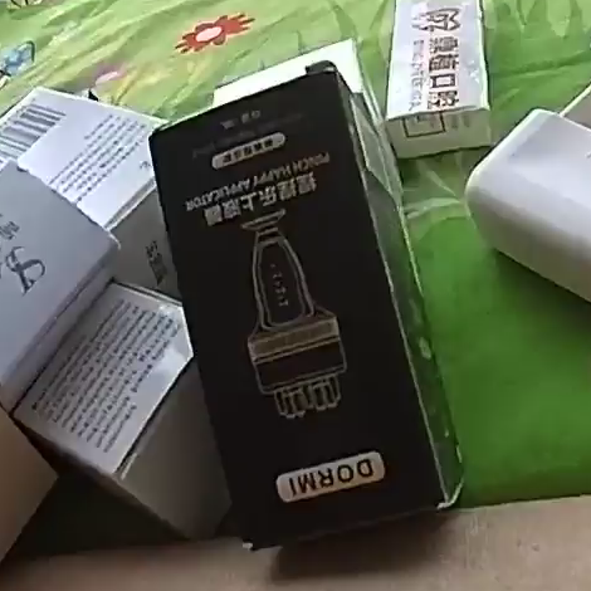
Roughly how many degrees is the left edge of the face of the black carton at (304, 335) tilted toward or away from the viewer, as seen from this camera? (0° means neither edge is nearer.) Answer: 16 degrees away
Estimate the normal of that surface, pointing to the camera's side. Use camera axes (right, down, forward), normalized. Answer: [-0.30, -0.09, -0.95]
